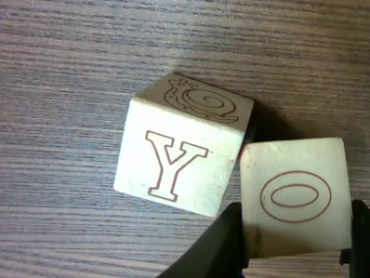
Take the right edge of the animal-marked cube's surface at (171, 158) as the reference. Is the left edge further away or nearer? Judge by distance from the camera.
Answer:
Further away
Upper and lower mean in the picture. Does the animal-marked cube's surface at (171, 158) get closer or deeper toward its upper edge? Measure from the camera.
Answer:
Closer
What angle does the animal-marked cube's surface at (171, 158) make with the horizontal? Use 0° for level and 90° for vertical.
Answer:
1 degree
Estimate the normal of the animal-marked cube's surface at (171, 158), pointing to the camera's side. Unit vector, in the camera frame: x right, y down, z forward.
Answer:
x=-0.29, y=0.39, z=-0.87
